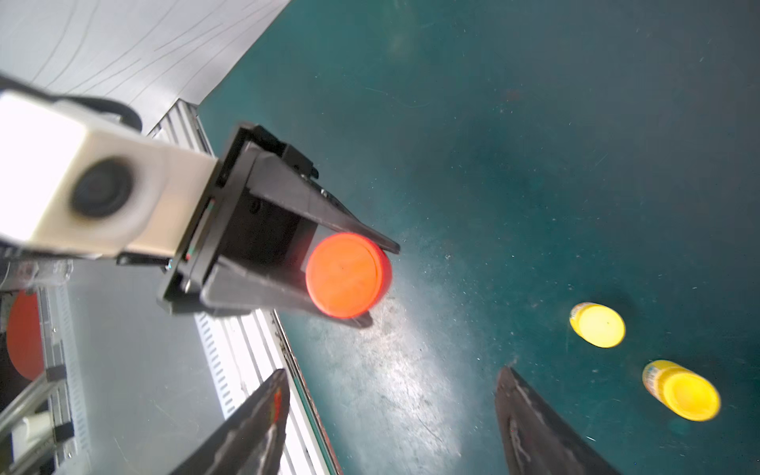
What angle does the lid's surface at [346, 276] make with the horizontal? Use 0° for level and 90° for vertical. 17°
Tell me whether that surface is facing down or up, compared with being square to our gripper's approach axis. Up
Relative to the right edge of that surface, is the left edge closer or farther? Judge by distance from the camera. Farther
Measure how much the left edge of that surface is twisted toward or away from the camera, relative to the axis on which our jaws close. 4° away
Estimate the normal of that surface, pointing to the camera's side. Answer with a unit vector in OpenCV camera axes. x=-0.10, y=-0.23, z=-0.97
